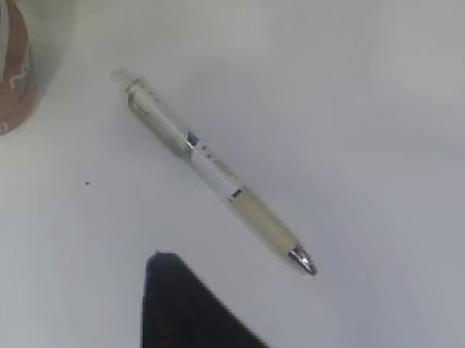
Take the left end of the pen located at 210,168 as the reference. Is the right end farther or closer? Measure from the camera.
Closer
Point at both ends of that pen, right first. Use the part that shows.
316,273 and 113,73
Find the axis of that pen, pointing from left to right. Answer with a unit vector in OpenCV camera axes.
(0.70, 0.70, -0.13)
